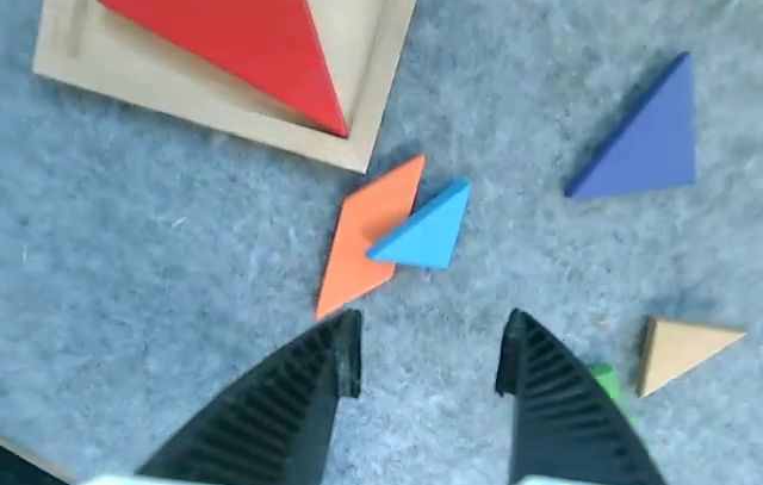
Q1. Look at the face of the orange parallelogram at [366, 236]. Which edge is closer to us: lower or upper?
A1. Upper.

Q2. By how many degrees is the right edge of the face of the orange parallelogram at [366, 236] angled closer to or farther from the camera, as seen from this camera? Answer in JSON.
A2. {"direction": "closer", "degrees": 3}

